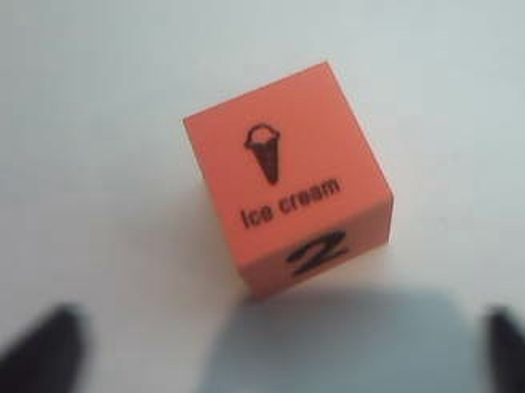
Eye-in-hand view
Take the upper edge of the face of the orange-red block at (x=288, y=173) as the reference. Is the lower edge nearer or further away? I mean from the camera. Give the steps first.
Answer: Normal (right, down, forward): (-0.12, -0.30, -0.94)
Result: nearer
